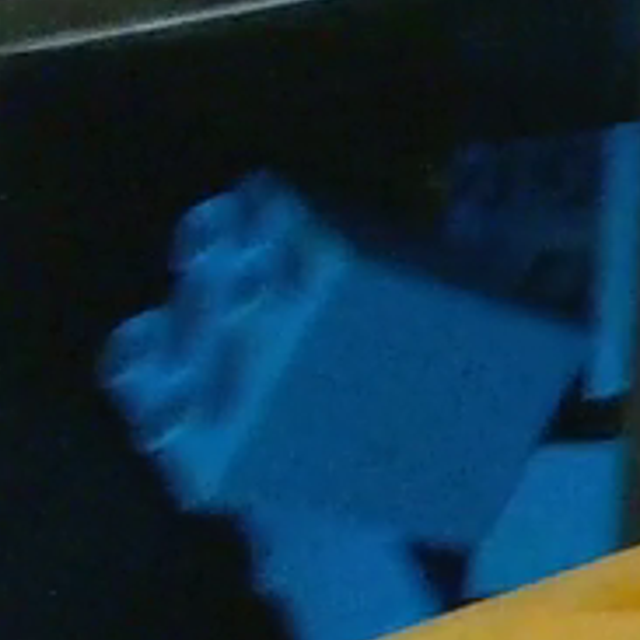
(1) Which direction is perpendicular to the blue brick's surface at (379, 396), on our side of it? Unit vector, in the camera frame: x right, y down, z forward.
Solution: (0.38, 0.39, -0.84)
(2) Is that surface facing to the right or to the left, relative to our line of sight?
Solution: To the right.
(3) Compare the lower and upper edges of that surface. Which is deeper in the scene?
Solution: The lower edge.
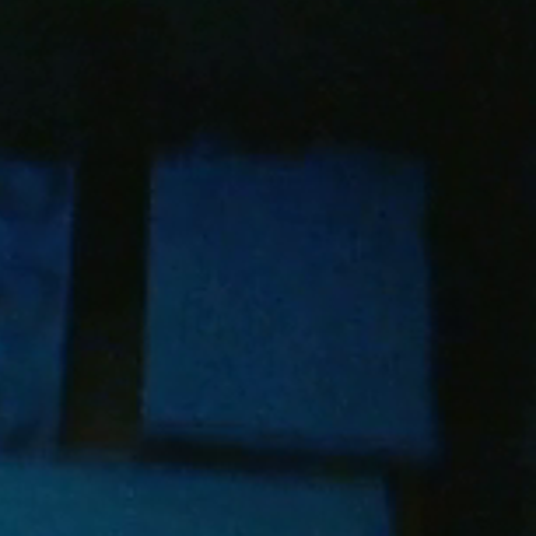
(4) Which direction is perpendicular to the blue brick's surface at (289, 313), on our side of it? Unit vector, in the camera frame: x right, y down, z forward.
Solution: (0.09, -0.36, -0.93)
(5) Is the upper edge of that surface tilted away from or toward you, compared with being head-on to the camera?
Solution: Away from me.
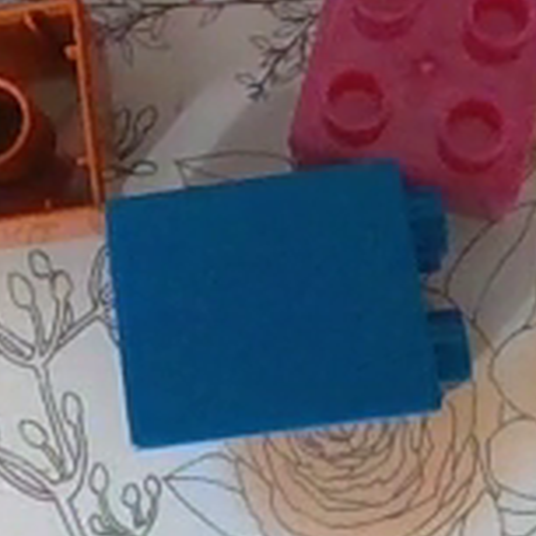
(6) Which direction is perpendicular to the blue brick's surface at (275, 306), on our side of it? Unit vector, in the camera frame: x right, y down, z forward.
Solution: (-0.06, -0.13, -0.99)
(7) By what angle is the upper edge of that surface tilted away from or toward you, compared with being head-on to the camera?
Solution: Away from me by 6 degrees.
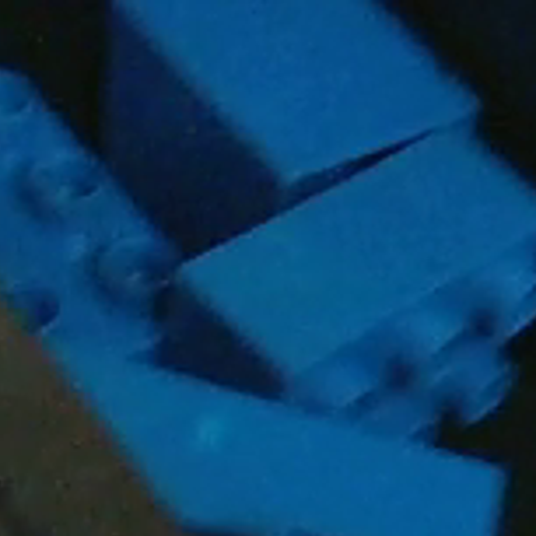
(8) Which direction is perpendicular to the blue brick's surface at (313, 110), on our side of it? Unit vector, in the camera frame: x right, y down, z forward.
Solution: (0.15, -0.70, -0.70)
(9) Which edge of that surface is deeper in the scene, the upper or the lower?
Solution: The upper edge.
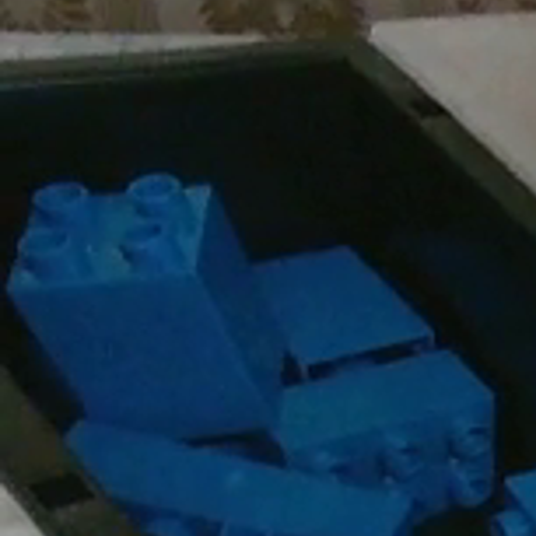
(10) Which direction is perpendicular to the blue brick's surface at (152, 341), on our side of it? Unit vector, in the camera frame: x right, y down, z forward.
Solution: (-0.09, 0.59, -0.80)
